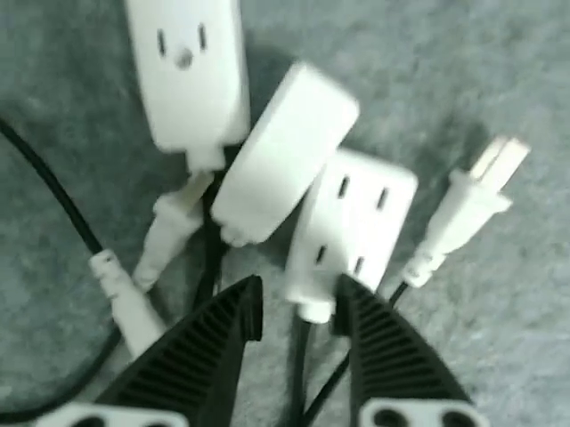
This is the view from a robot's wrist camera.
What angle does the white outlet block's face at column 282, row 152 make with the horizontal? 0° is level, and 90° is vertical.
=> 2 degrees
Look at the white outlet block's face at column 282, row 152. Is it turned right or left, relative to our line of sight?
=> left
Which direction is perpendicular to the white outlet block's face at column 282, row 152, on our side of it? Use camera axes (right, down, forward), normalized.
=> x=-0.14, y=0.19, z=-0.97
